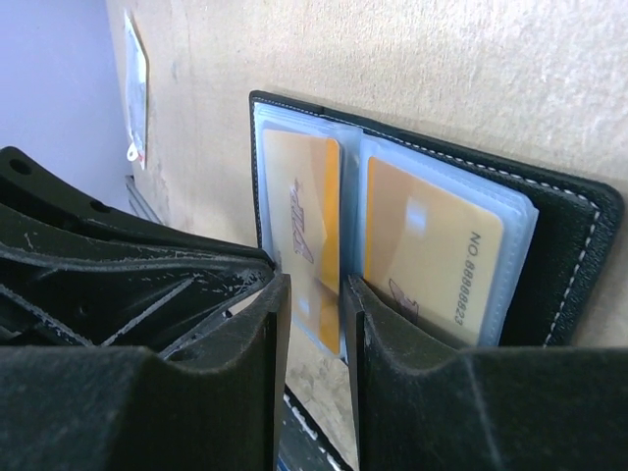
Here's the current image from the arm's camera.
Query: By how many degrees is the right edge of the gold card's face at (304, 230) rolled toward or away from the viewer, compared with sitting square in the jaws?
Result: 56° toward
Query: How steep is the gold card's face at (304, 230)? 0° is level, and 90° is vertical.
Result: 2°
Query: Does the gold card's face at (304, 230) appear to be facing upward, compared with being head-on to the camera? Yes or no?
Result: no
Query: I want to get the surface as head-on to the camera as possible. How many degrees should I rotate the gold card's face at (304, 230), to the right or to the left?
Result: turn it 61° right
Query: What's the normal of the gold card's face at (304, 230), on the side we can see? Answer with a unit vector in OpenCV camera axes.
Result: x=-0.84, y=0.22, z=-0.49
